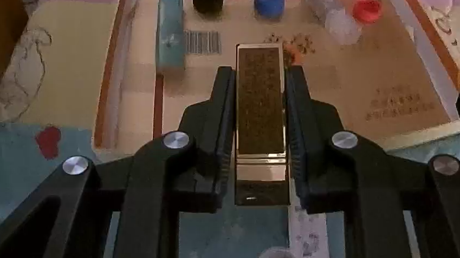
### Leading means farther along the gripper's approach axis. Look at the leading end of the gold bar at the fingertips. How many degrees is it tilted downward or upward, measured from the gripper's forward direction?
42 deg up

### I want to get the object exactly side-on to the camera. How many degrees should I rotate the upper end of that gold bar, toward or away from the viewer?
Turn it 10 deg toward the viewer

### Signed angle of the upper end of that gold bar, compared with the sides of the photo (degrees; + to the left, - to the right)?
0

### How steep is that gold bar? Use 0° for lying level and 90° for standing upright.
18 deg

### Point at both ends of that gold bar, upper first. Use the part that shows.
(259,44) and (260,205)

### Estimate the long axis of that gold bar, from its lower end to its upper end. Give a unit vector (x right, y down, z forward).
x=0.03, y=-0.99, z=0.14

